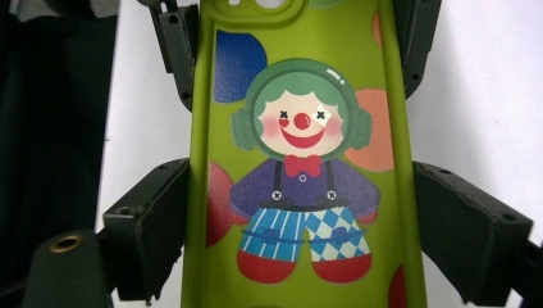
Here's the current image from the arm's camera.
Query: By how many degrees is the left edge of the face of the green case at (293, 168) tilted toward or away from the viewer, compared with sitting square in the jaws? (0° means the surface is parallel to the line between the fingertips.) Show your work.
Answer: Normal (right, down, forward): (0.01, -0.21, -0.98)
Line between the fingertips: (1.00, 0.01, 0.01)
Result: 0°
